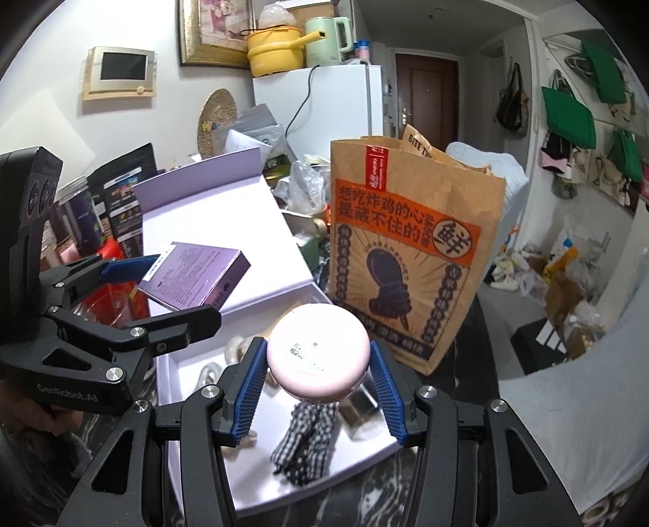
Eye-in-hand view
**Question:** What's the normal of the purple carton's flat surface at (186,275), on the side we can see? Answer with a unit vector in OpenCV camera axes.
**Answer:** (-0.25, -0.64, -0.73)

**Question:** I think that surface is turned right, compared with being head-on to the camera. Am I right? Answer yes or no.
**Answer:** no

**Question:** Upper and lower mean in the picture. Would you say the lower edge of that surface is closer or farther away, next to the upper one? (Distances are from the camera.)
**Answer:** closer

